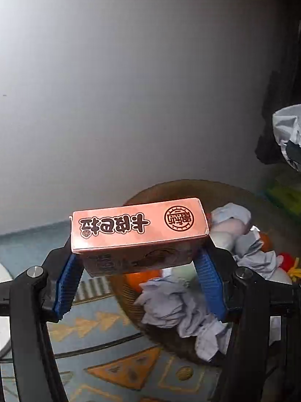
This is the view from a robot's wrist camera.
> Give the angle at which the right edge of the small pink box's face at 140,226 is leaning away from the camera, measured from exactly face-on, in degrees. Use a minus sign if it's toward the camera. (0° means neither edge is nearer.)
2
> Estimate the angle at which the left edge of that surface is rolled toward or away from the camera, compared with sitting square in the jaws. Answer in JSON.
{"direction": "none", "degrees": 0}
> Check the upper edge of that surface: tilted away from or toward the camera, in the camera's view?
away
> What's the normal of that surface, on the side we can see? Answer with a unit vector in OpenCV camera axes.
x=0.07, y=-0.43, z=-0.90
